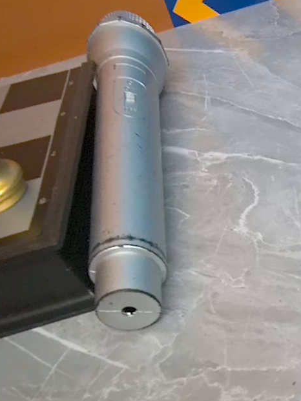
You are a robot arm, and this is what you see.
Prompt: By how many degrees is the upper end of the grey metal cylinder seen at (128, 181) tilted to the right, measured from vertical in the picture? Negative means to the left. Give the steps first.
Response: Ends: upper (121, 10); lower (135, 329)
Result: -2

